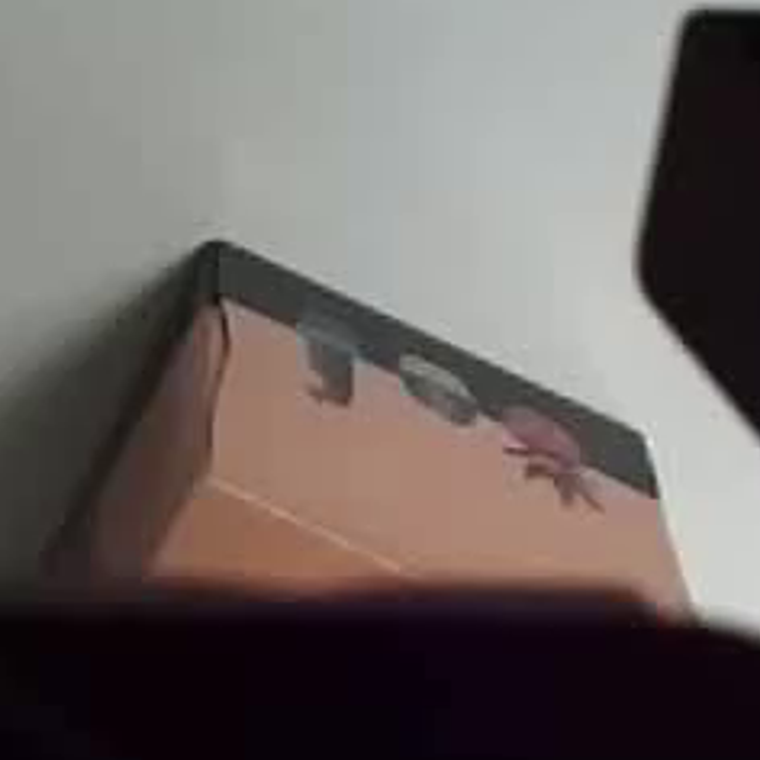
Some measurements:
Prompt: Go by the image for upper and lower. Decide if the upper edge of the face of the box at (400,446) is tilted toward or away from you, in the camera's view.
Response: away

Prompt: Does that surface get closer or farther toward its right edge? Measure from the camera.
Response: farther

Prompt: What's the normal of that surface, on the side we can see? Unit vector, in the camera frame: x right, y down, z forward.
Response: x=0.46, y=-0.79, z=-0.40

